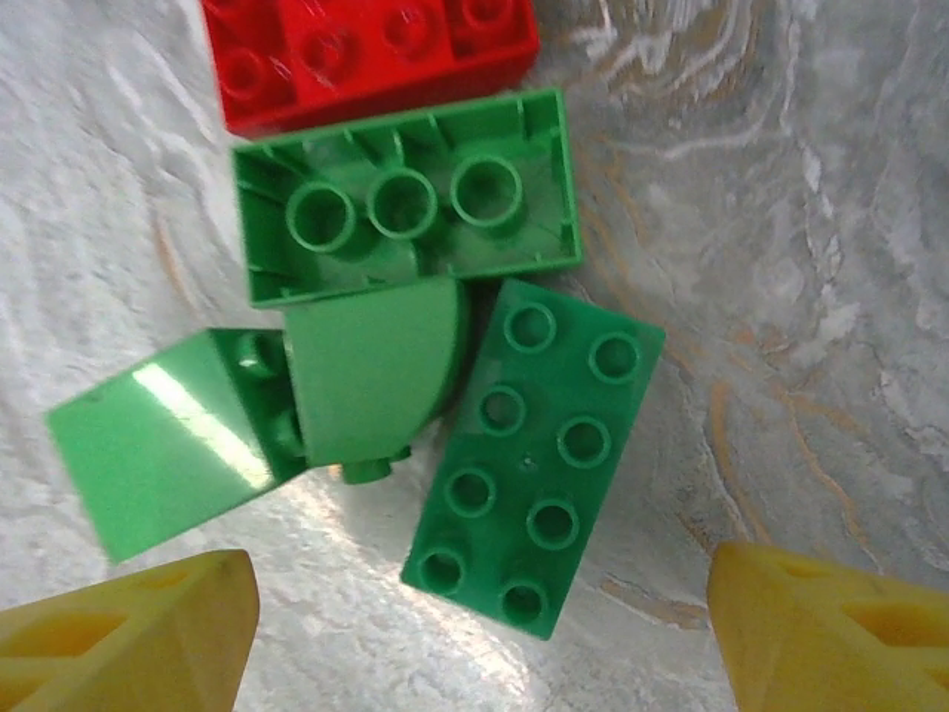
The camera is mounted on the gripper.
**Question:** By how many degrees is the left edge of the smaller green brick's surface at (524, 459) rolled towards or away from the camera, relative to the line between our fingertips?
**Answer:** Away from the camera by 6 degrees

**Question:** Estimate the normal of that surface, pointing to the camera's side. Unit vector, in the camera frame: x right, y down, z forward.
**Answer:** x=-0.11, y=0.03, z=-0.99

